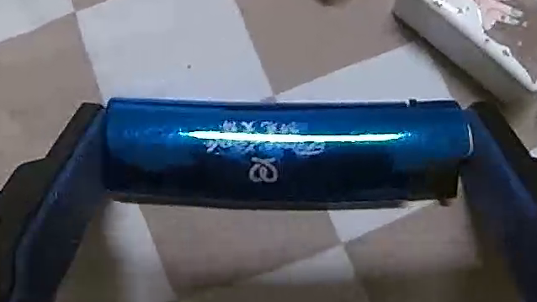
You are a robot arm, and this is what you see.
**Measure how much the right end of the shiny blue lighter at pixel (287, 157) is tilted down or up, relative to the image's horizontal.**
Up by 1 deg.

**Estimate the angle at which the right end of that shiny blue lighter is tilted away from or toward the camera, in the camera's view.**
Toward by 1 deg.

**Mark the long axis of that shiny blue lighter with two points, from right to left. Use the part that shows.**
(472, 147) and (103, 152)

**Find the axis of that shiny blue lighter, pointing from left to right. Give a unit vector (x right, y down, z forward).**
(1.00, -0.01, -0.06)

